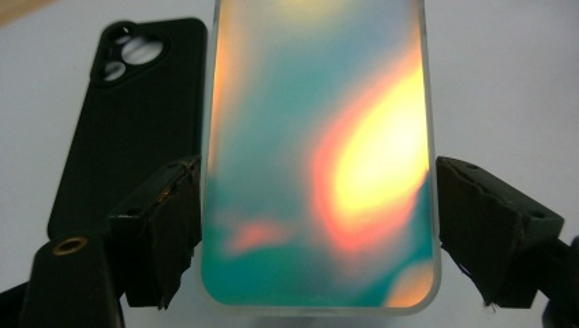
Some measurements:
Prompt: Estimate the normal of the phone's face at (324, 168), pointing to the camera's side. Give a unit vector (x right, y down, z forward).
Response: (-0.04, -0.16, -0.99)

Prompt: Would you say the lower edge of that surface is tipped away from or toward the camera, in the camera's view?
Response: toward

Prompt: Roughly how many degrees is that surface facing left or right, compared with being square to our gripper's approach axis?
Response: left by 3 degrees

